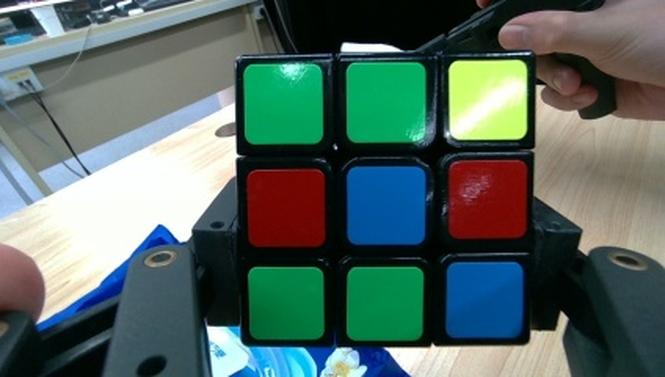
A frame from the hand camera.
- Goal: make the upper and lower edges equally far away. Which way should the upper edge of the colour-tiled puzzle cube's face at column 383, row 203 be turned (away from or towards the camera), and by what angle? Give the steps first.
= Normal (right, down, forward): [-0.05, 0.08, -1.00]
Result: turn it 7 deg away from the camera
